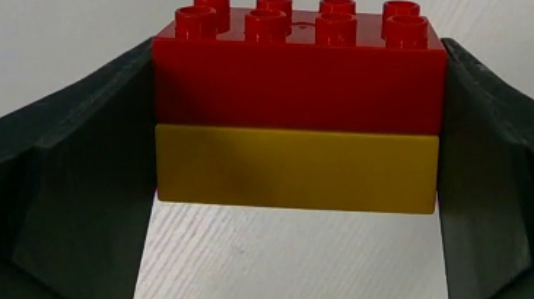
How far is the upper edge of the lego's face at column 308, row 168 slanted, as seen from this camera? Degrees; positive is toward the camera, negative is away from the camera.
33
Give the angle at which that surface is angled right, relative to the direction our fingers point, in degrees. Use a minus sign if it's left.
-5
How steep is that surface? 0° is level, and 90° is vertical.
35°
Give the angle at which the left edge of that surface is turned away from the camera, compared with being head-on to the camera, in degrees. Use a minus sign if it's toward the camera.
5
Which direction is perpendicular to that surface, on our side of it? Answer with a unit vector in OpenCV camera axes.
[-0.15, 0.51, -0.85]
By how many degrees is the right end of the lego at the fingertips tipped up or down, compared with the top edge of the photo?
3° down
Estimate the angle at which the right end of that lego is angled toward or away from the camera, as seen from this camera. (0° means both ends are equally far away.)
5° toward
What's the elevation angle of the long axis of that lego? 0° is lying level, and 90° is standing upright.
5°
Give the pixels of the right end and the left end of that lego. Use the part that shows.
column 438, row 178 and column 152, row 164
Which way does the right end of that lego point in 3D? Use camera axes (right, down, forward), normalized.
[0.99, 0.05, -0.13]
